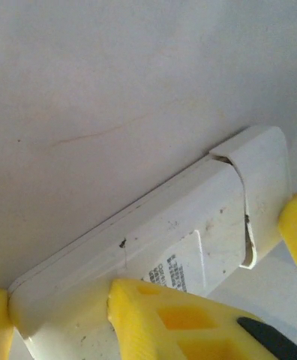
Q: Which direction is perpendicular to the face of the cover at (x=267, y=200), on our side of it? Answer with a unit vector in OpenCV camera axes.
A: x=0.71, y=0.21, z=-0.67
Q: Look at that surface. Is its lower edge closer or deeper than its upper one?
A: deeper
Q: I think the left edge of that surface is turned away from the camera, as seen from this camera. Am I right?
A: no
